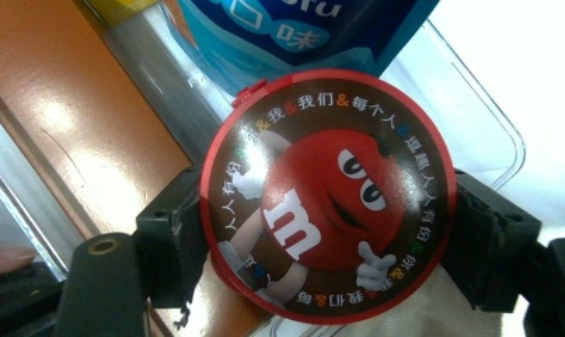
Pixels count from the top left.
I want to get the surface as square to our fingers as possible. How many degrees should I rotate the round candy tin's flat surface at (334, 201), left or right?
Turn it right by 1°
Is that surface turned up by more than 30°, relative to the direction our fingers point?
Nope
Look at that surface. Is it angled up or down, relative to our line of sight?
Down
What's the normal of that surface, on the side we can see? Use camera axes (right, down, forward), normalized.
x=-0.03, y=0.07, z=-1.00
